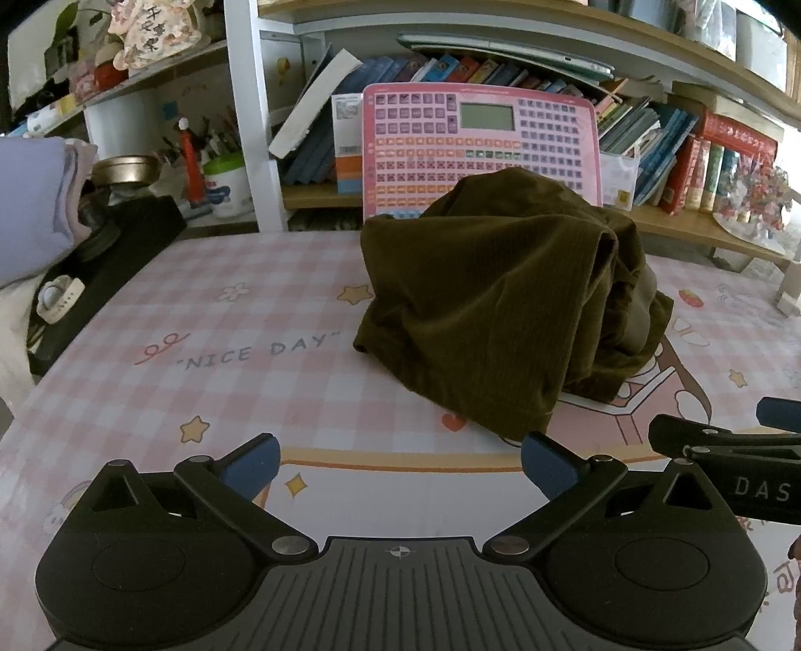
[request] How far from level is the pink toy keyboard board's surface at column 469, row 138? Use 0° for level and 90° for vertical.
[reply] 63°.
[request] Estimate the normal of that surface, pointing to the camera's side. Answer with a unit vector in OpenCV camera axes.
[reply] [-0.02, 0.20, -0.98]
